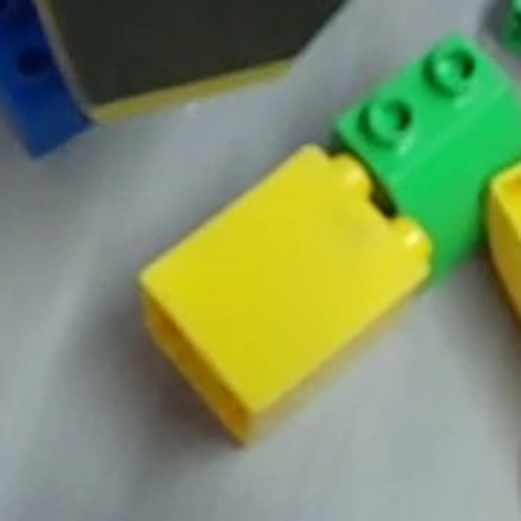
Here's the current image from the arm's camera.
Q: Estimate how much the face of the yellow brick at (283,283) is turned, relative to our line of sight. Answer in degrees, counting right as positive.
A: 4
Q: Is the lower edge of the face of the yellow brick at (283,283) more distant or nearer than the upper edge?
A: Nearer
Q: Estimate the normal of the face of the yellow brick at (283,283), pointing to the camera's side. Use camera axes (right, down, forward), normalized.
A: [0.05, -0.33, -0.94]
